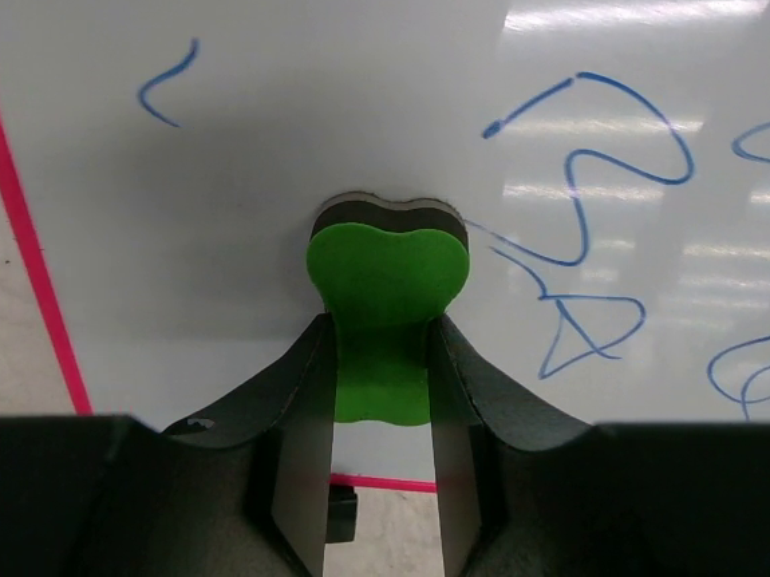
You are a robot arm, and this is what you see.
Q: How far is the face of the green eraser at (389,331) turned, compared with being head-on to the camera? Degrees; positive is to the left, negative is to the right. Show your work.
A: Normal (right, down, forward): [0.01, 0.56, -0.83]
Result: -1
